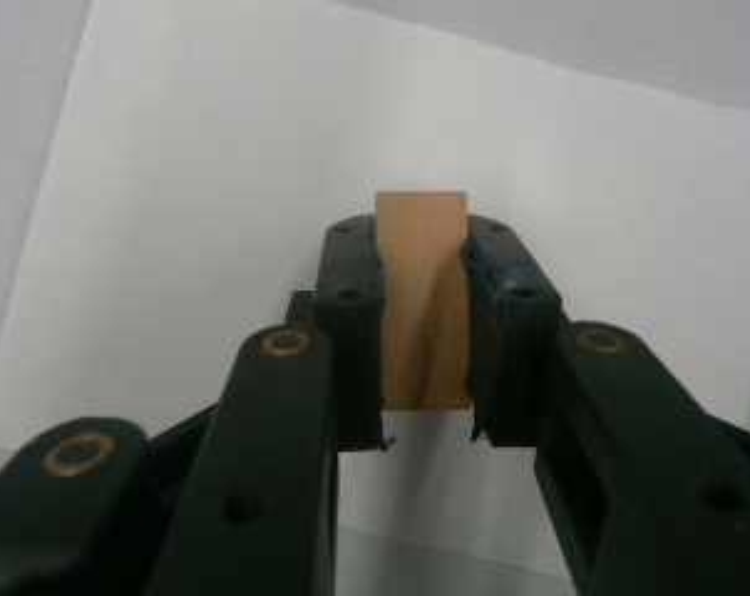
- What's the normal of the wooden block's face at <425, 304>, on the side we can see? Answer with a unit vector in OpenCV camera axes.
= (0.02, 0.01, -1.00)
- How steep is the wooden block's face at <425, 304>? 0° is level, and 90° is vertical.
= 4°
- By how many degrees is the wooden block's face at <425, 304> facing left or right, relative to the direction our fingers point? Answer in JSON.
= {"direction": "right", "degrees": 2}
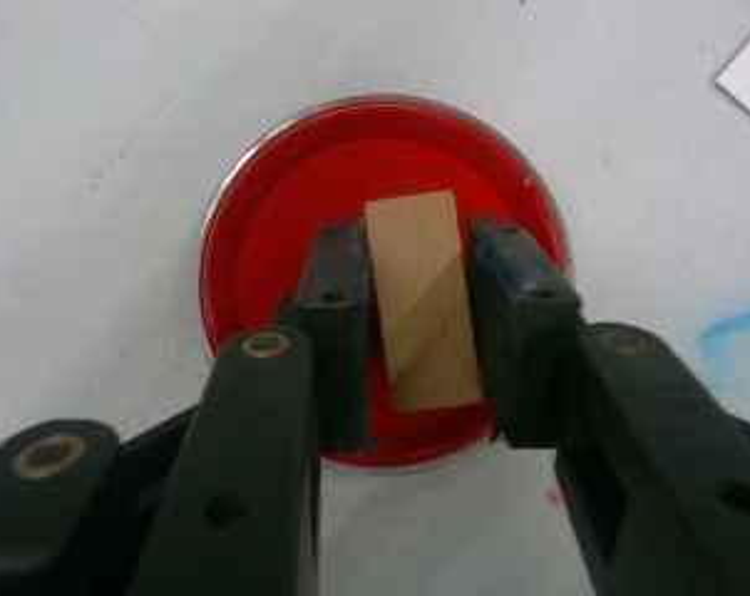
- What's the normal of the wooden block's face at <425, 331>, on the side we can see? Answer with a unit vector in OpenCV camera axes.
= (0.02, 0.15, -0.99)
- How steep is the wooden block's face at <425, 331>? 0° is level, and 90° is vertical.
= 11°
